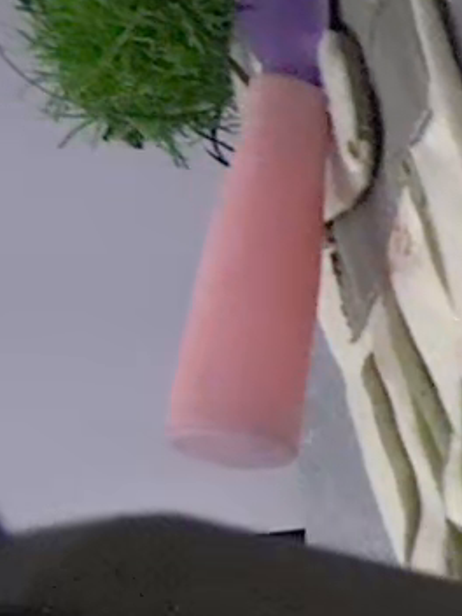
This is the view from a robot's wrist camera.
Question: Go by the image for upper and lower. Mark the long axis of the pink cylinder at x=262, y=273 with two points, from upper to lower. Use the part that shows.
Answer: x=294, y=78 and x=230, y=466

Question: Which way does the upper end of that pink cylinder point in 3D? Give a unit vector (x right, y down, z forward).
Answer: x=0.16, y=-0.87, z=0.46

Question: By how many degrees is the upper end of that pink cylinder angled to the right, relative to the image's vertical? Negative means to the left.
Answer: 9

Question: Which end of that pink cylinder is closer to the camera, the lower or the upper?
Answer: the lower end

